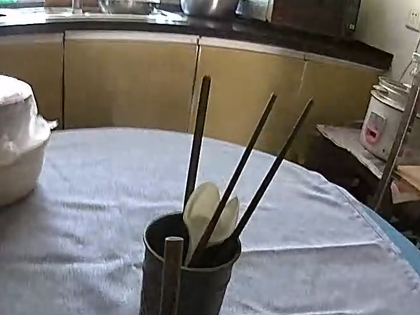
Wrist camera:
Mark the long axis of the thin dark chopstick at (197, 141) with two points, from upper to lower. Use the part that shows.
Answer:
(207, 75) and (187, 207)
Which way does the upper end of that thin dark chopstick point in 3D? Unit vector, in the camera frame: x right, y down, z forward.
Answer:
(0.15, -0.98, 0.15)
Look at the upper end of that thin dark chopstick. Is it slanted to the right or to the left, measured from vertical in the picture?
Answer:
Right.
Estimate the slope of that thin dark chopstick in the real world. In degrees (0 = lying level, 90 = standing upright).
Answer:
57 deg.
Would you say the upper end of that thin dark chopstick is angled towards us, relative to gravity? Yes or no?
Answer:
No.
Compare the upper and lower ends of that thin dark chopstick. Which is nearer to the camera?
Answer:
Lower.
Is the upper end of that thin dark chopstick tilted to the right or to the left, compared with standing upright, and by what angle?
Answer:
0 deg.
